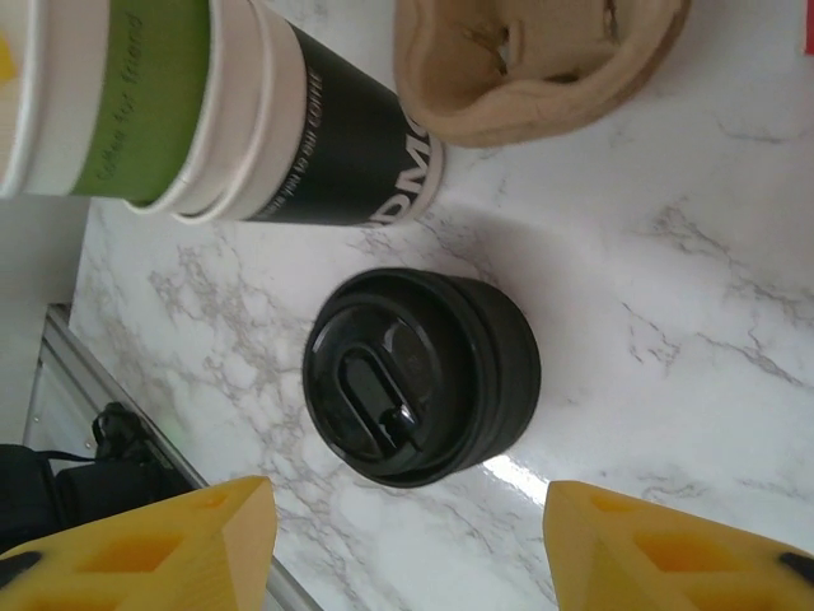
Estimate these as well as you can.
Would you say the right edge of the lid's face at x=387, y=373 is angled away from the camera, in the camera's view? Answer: no
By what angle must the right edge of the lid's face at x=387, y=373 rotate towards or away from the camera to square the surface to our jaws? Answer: turn it away from the camera by 33 degrees
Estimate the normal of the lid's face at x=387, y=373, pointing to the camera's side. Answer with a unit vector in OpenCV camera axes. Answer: x=-0.56, y=-0.04, z=-0.83
